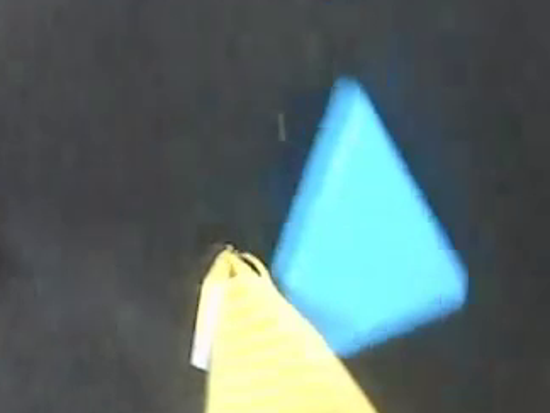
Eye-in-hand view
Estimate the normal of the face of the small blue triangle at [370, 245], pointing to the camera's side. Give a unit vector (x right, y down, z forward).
x=0.25, y=0.36, z=-0.90
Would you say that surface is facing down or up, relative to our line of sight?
down
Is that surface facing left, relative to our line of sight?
no
